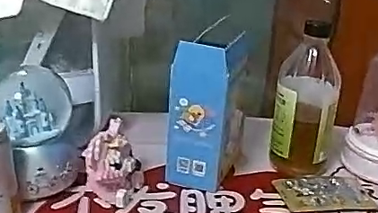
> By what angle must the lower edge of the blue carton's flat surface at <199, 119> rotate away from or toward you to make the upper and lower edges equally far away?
Turn it toward me by 23°
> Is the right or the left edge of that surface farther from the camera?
Left
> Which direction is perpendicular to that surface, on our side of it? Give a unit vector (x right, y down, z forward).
[-0.34, 0.35, -0.87]
